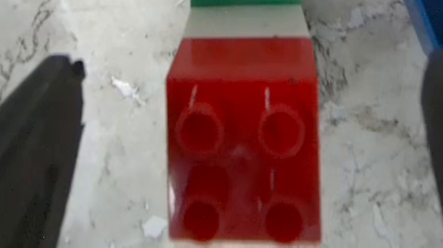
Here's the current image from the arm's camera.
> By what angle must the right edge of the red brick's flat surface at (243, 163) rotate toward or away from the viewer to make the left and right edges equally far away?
turn it 3 degrees away from the viewer
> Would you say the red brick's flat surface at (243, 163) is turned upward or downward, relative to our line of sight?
down
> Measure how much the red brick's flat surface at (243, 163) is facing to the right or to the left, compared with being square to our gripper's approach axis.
3 degrees left
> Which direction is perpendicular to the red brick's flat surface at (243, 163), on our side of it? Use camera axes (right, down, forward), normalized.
(-0.09, 0.49, -0.87)
